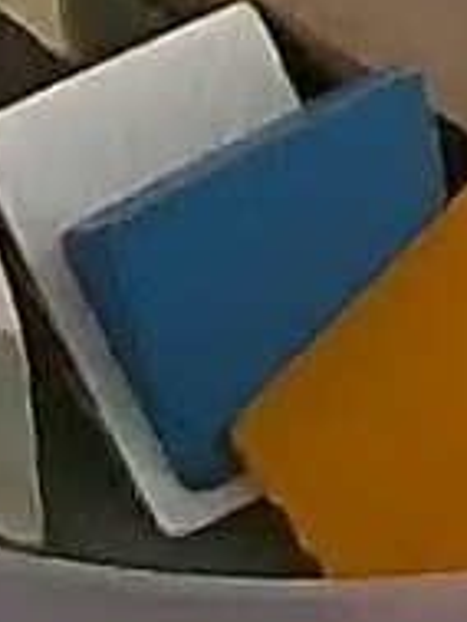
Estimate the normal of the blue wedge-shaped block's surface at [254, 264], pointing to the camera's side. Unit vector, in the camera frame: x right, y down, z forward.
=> [0.13, 0.45, -0.88]
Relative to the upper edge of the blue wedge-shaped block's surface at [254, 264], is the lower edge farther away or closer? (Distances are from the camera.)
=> Farther away
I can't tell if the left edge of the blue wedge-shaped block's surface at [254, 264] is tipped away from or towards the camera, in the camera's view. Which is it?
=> Towards
